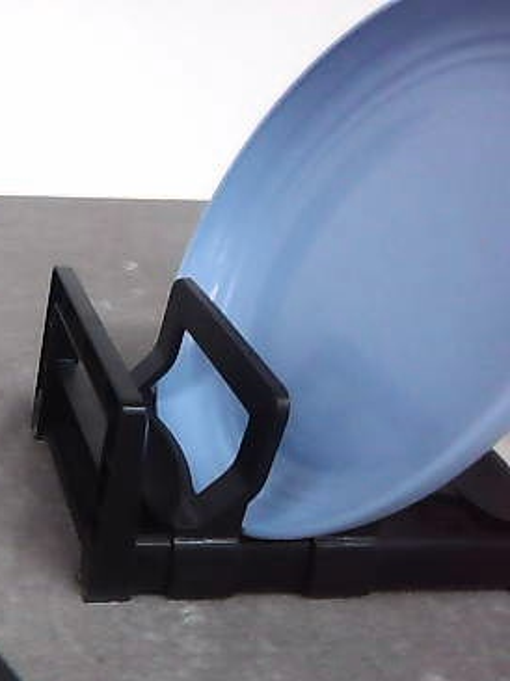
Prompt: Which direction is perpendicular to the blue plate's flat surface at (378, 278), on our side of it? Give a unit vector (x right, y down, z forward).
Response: (-0.79, -0.33, -0.52)

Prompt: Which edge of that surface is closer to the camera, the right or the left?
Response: Right

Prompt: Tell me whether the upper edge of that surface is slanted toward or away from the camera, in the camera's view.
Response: Away

